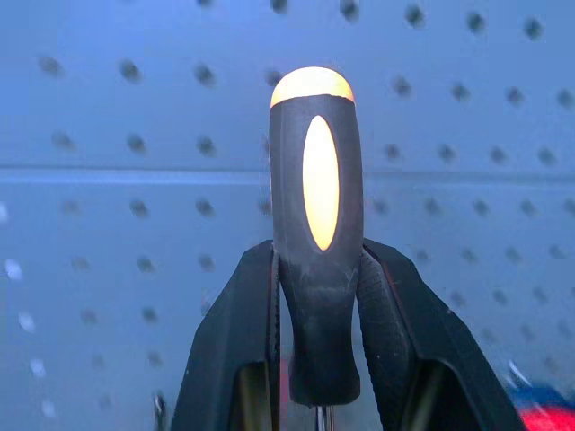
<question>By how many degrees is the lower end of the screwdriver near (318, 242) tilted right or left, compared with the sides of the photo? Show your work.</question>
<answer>Ends: lower (326, 429); upper (309, 67)
Result: 3 degrees right</answer>
